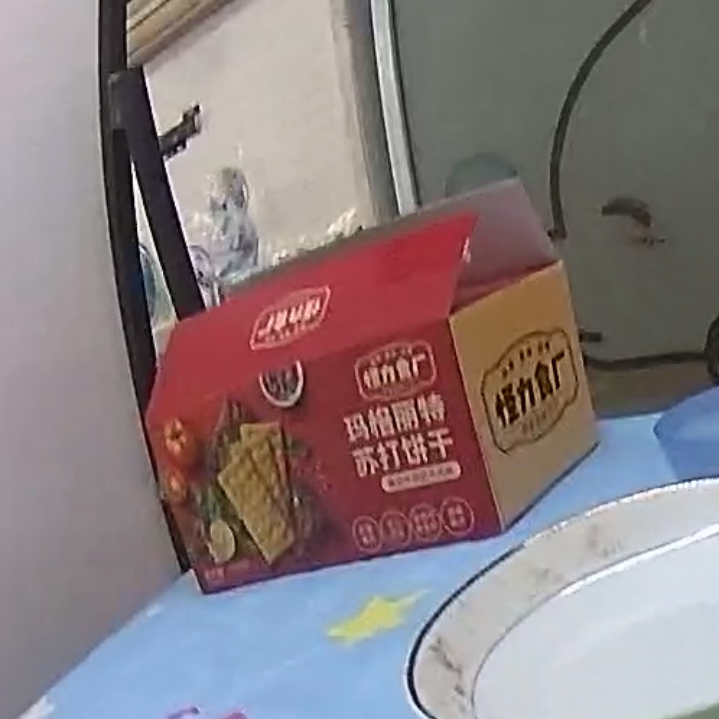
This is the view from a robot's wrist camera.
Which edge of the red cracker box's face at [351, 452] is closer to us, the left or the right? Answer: Right.
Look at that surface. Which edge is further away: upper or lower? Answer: Lower.
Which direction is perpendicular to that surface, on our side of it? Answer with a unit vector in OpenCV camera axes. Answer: [-0.57, 0.26, -0.78]
